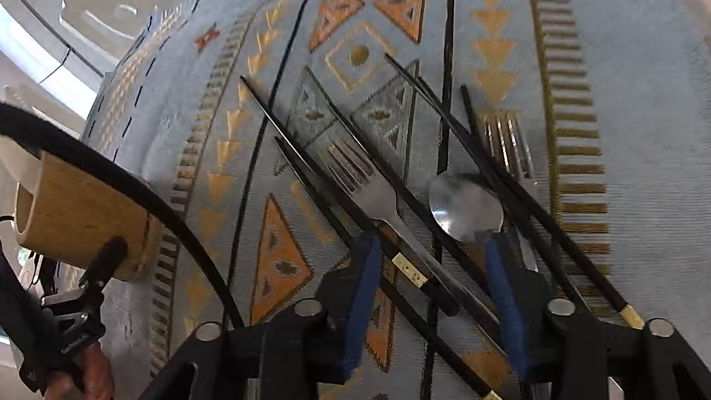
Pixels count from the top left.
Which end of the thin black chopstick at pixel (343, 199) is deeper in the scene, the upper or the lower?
upper

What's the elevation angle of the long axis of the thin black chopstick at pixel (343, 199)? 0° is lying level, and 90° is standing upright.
1°

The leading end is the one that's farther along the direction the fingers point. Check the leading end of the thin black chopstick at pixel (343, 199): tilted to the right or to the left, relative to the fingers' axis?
left

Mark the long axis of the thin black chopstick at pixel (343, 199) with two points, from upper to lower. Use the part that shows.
(240, 77) and (456, 313)

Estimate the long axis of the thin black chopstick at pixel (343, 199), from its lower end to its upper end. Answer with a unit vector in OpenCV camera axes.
x=-0.61, y=-0.63, z=0.48

